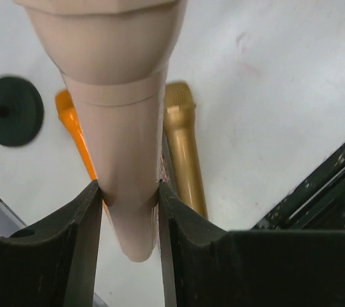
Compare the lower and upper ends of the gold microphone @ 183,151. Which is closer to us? the upper end
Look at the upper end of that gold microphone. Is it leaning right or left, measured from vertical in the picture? left
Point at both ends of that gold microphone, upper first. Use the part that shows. 172,83 and 195,219
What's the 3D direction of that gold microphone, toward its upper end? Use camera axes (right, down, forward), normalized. (-0.17, -0.96, -0.21)
